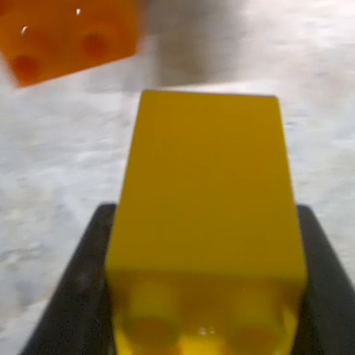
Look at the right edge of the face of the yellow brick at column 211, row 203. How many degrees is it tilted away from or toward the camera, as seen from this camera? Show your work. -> Normal (right, down, forward): (-0.04, -0.65, -0.76)
Result: 0 degrees.
